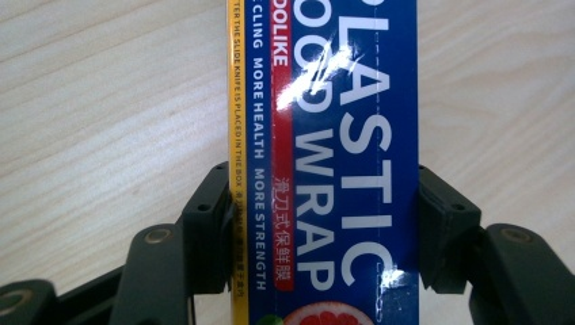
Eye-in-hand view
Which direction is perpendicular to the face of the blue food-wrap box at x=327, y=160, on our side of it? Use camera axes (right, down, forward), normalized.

[0.04, 0.02, -1.00]

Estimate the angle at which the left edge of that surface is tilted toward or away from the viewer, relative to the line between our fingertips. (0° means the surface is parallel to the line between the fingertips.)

Toward by 2 deg.

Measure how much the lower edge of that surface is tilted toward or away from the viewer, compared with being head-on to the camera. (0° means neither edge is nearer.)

Away by 1 deg.

